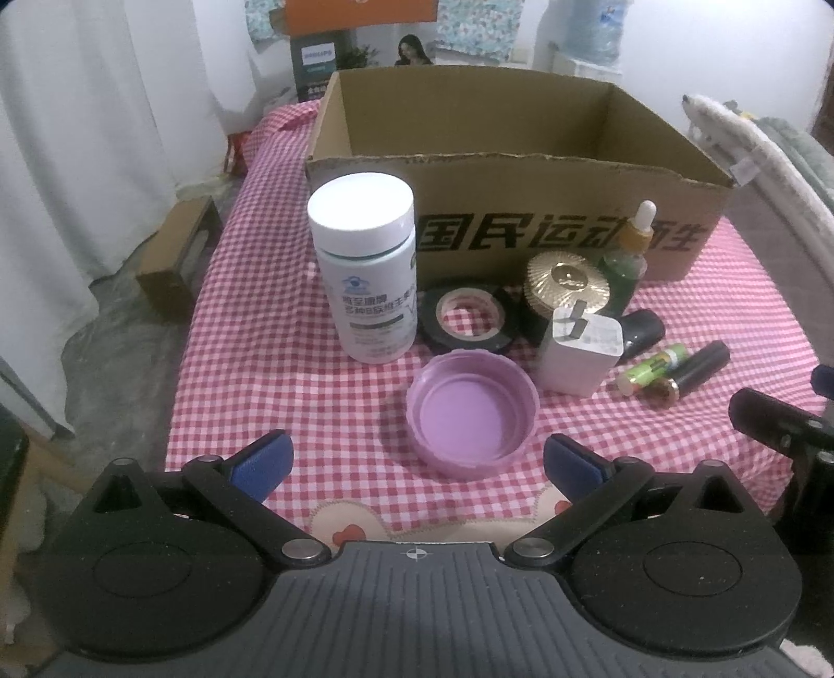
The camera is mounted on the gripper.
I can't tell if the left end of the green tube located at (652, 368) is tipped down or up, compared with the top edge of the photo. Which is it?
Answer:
down
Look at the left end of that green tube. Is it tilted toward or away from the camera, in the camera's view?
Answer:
toward the camera
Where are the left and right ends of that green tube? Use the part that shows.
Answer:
(618, 388) and (685, 347)
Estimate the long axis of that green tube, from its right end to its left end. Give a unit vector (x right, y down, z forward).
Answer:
(-0.92, 0.34, -0.18)
